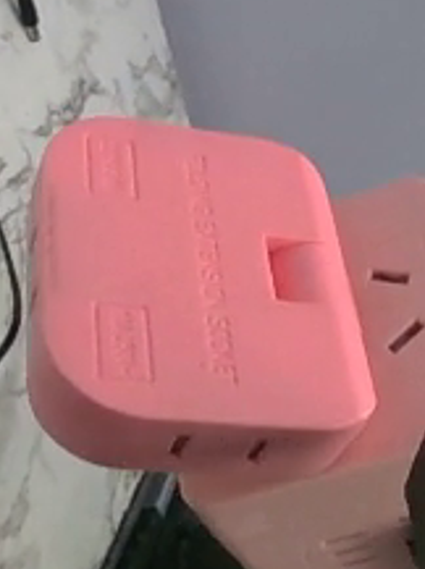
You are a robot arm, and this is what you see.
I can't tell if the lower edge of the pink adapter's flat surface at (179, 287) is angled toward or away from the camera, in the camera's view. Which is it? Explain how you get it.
Normal (right, down, forward): [0.30, -0.58, -0.76]
Result: toward the camera
